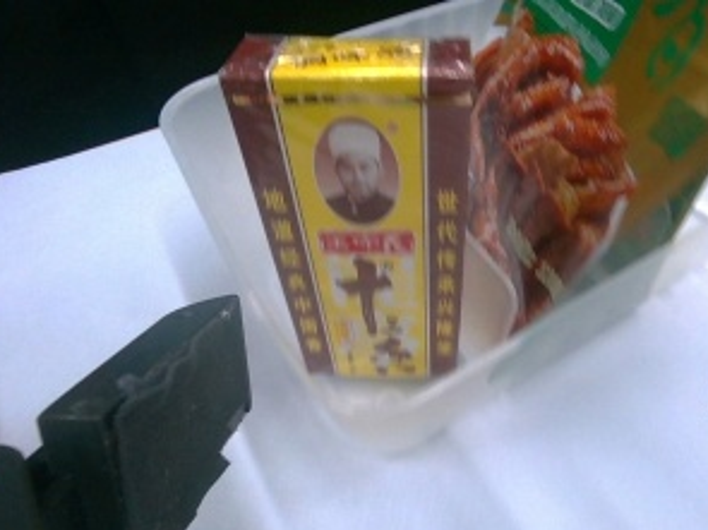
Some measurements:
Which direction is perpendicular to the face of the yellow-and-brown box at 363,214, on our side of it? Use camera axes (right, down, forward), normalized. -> [-0.12, 0.67, -0.73]
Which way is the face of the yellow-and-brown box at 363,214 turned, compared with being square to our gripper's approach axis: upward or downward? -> downward
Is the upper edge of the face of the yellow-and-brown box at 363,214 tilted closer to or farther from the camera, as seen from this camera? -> closer to the camera
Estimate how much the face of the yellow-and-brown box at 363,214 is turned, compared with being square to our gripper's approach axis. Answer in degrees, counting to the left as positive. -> 0
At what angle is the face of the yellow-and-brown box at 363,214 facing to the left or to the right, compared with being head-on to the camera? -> 8 deg to the left
